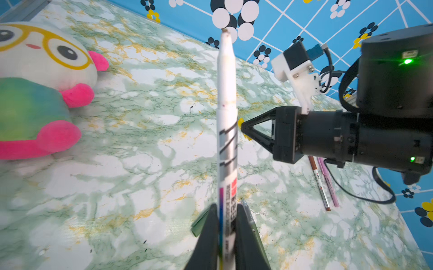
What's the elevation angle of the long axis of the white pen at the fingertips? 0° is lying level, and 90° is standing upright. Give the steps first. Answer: Ends: upper 227,28; lower 228,269
Axis, lower to upper (right, down, forward): (-0.02, -0.98, -0.20)
Up: (0.38, -0.43, -0.82)
Result: 36°
